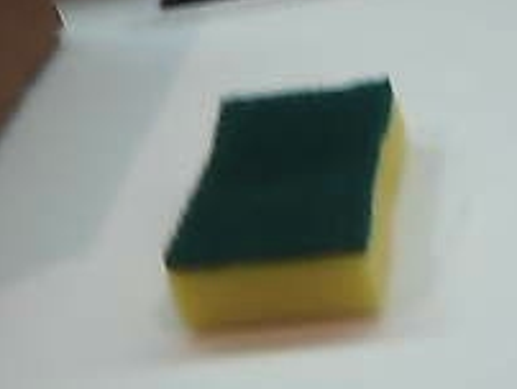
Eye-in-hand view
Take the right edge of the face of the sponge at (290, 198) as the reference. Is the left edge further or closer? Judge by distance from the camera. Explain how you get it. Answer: Normal (right, down, forward): x=-0.26, y=-0.80, z=-0.54
Result: further
